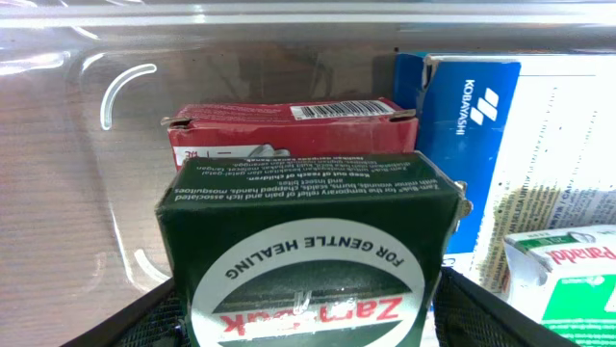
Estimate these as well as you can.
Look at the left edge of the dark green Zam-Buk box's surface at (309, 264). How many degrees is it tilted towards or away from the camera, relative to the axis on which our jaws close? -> Towards the camera by 7°.
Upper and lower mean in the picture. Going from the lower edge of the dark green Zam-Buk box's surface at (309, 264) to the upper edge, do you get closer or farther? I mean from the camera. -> Closer.
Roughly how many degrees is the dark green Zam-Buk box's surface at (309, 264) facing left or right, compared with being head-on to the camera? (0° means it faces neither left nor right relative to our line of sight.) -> Right by 8°.
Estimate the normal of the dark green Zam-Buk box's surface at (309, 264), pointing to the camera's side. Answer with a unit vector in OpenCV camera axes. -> (0.10, 0.39, -0.92)
